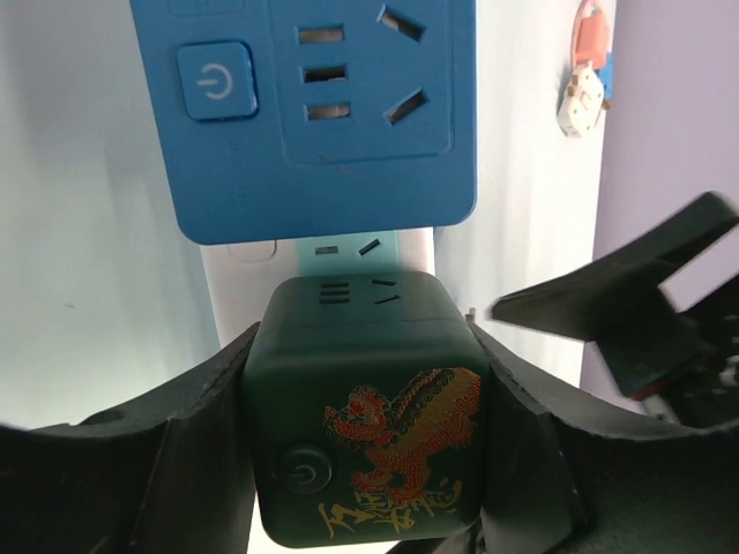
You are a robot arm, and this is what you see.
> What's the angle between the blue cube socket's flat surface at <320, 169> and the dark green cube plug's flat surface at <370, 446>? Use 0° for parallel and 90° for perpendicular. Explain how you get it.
Normal (right, down, forward): [0.02, 0.33, -0.94]
Other normal: [0.05, 0.28, -0.96]
Result: 4 deg
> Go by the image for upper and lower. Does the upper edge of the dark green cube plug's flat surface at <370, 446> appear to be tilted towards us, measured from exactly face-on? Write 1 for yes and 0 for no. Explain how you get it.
Normal (right, down, forward): [0.05, 0.28, -0.96]
Result: 1
